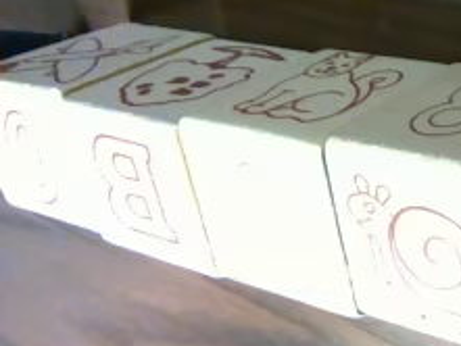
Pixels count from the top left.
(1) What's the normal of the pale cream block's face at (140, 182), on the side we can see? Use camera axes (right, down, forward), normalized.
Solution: x=-0.76, y=0.44, z=-0.48
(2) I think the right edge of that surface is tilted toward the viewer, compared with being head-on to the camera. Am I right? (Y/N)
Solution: Y
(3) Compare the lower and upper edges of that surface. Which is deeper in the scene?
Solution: The lower edge
